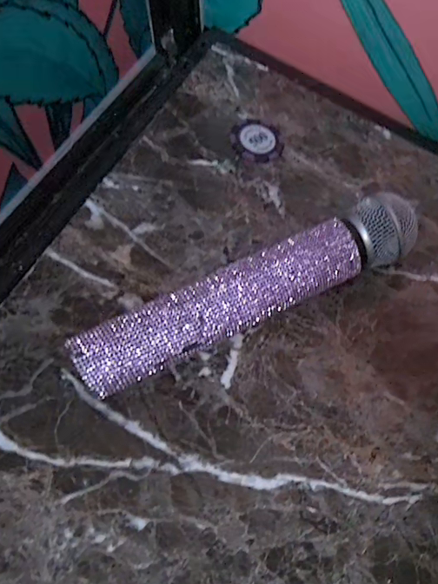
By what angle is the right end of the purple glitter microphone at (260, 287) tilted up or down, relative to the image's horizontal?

Up by 25°

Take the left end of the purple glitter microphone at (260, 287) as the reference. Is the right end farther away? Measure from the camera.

Yes

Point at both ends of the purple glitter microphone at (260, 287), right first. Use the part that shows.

(417, 213) and (76, 374)

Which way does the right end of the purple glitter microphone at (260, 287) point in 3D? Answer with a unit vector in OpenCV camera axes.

x=0.88, y=-0.43, z=0.20

